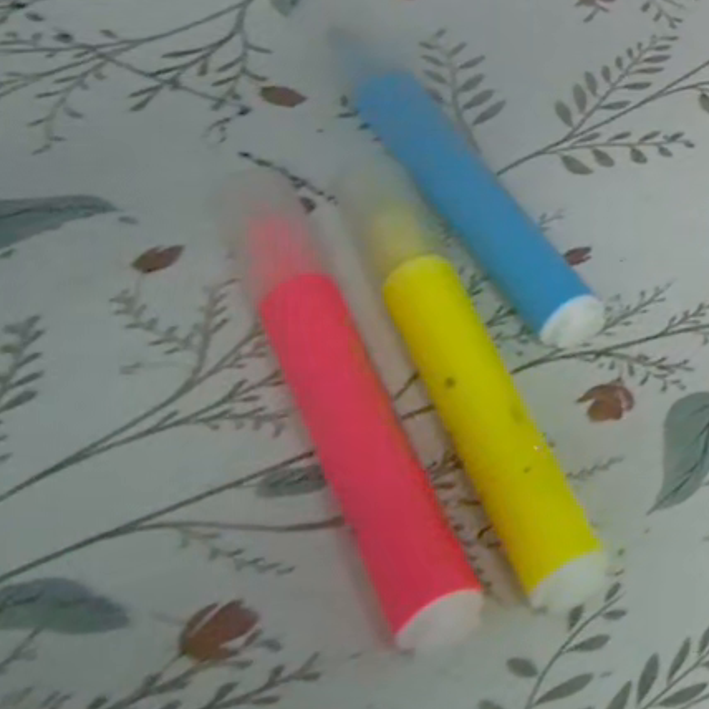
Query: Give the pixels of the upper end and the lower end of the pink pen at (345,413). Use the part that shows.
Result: (242,176) and (446,644)
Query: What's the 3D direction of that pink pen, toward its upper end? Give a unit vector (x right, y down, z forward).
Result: (-0.30, -0.73, 0.62)
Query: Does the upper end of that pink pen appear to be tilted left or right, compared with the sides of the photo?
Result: Left.
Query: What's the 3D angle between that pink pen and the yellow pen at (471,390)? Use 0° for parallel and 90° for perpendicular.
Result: 3 deg.
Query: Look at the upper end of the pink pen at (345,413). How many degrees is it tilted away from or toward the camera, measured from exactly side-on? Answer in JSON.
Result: {"direction": "away", "degrees": 37}
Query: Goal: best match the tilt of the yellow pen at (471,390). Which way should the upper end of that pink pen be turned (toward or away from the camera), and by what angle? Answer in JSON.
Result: {"turn": "toward", "degrees": 3}
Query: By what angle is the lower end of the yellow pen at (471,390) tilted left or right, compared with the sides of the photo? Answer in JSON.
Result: {"direction": "right", "degrees": 26}
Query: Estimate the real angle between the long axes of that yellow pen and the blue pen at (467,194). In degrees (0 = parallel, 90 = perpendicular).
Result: 8 deg.
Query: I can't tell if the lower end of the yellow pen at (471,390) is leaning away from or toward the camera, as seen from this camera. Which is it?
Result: Toward.
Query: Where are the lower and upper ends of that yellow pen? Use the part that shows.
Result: (577,607) and (363,166)
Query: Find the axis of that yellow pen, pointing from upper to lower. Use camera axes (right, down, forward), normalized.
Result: (0.32, 0.76, -0.57)
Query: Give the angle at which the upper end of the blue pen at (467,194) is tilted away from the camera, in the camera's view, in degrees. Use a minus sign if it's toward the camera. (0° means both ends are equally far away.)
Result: 38
